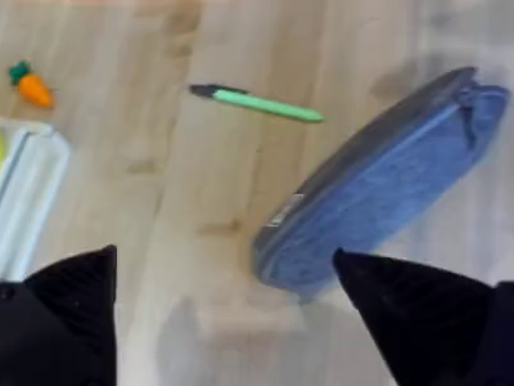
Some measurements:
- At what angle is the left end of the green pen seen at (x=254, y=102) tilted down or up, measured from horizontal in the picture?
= 14° up
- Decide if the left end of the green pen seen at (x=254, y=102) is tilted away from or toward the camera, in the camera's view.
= away
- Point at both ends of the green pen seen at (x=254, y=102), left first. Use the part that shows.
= (x=189, y=85) and (x=323, y=119)
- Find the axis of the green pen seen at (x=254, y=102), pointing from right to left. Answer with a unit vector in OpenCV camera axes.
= [-0.92, -0.33, 0.18]
